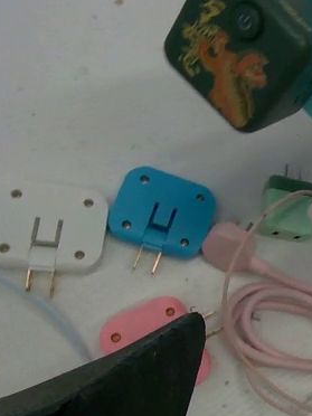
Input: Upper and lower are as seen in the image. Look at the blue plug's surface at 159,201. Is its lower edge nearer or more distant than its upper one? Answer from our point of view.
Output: Nearer
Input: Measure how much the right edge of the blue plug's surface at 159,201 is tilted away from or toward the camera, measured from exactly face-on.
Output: Away from the camera by 1 degree
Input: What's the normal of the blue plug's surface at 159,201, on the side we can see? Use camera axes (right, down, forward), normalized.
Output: x=0.01, y=-0.30, z=-0.95
